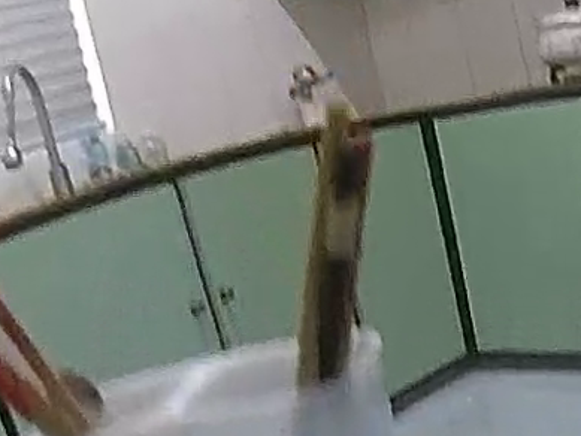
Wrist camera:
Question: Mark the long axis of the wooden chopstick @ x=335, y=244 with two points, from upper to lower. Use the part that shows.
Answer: x=350, y=102 and x=322, y=388

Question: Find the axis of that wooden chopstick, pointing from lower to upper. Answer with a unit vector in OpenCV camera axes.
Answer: x=0.03, y=-0.87, z=-0.49

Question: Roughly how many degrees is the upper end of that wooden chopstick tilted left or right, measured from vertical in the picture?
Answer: 6 degrees right

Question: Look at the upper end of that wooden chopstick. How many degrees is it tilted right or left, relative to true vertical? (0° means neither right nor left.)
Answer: 17 degrees right

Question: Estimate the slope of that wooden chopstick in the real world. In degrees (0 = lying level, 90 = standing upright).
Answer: 60 degrees

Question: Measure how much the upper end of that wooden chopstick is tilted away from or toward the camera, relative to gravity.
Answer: 27 degrees toward the camera

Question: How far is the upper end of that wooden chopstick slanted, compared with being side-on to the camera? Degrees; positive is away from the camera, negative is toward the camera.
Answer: -32

